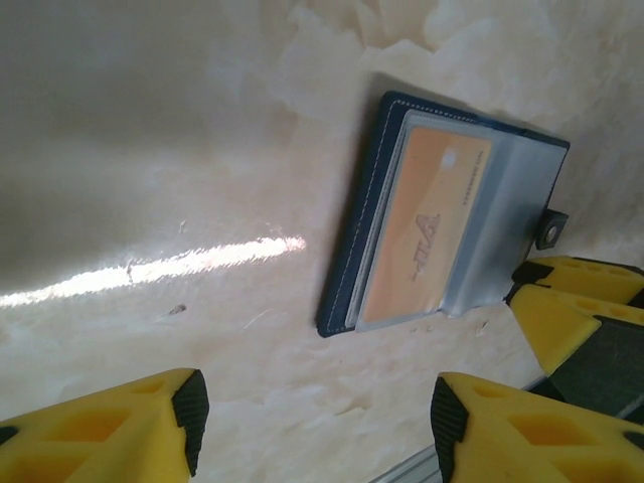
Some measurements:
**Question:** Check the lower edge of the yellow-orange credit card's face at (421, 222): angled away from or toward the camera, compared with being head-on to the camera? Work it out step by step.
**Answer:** Normal (right, down, forward): (0.55, 0.39, -0.73)
Result: away from the camera

